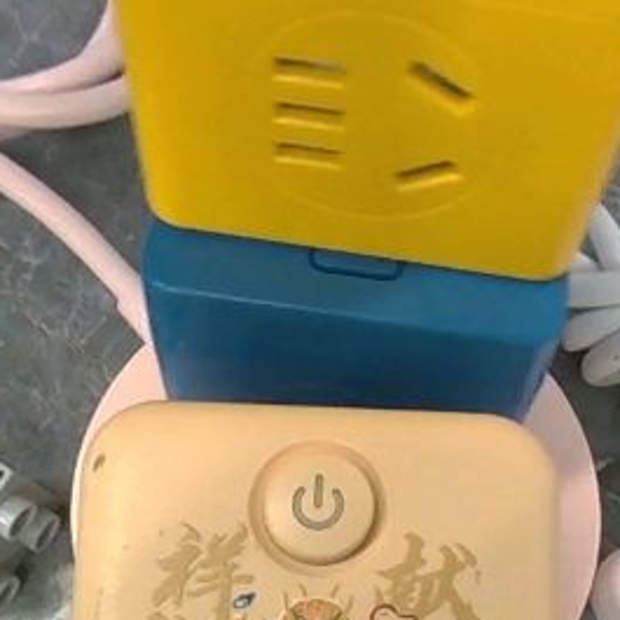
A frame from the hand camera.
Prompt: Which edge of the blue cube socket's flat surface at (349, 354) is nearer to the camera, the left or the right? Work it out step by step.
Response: Normal (right, down, forward): x=-0.15, y=0.79, z=-0.59
Result: right

